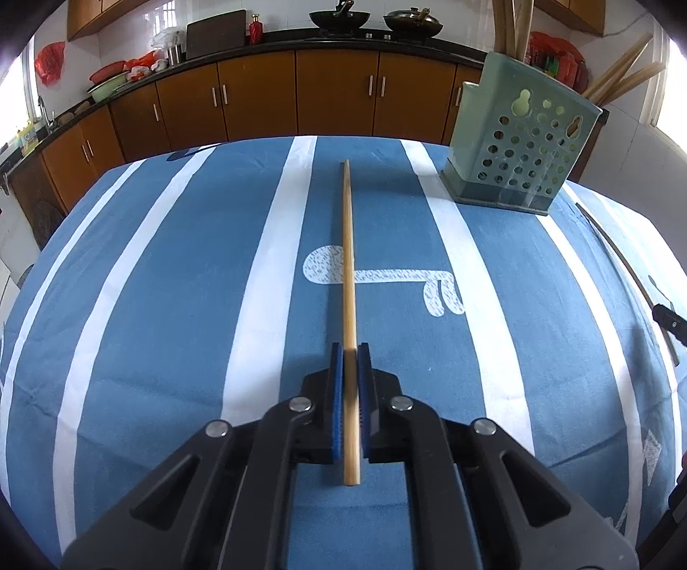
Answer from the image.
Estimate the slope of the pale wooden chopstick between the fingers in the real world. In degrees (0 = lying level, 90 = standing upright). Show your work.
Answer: Ends: upper (346, 159); lower (352, 485)
Axis, lower to upper (right, down, forward): x=0.00, y=-0.76, z=0.65
Up: x=0.03, y=-0.61, z=-0.79
Result: 3 degrees.
